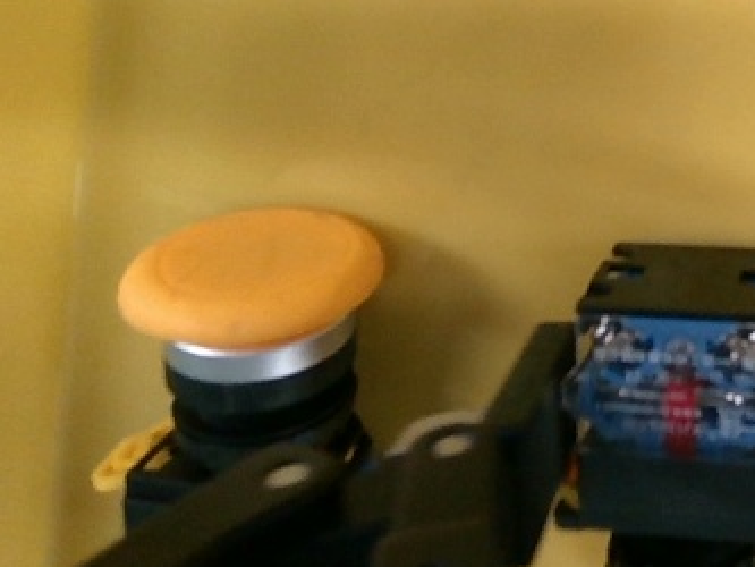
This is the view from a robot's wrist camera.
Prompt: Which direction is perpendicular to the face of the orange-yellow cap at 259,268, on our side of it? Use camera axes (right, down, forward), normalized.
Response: [-0.03, -0.82, -0.57]

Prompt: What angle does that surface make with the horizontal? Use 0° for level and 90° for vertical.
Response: 81 degrees

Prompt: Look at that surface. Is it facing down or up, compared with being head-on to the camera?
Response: Up

